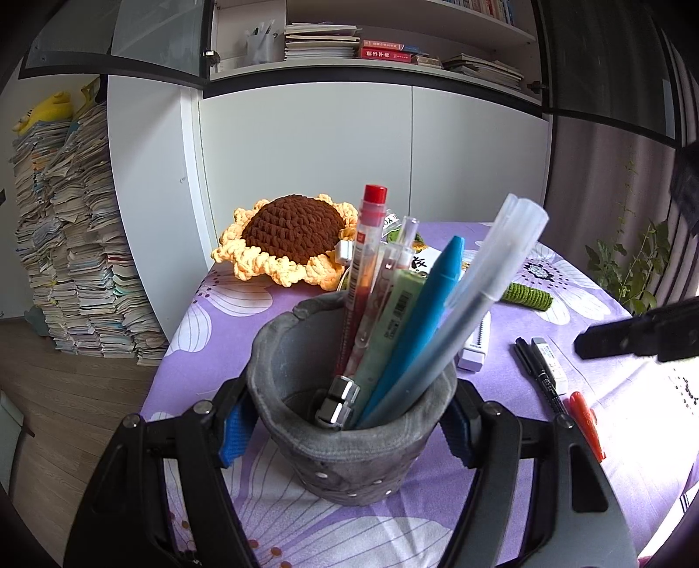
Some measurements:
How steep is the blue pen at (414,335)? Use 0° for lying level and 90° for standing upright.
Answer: 67 degrees
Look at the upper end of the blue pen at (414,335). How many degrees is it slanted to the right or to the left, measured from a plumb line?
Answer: right by 19 degrees
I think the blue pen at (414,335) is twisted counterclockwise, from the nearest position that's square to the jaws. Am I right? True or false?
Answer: false
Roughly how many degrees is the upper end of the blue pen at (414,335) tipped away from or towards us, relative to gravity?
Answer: away by 15 degrees
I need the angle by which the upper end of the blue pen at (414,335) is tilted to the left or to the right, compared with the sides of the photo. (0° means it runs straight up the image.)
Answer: right by 29 degrees
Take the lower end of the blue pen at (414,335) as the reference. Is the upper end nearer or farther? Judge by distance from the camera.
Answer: nearer
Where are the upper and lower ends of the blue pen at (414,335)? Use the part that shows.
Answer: (463,238) and (357,427)
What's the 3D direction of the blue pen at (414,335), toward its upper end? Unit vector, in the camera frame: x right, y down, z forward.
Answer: (0.35, -0.87, -0.35)
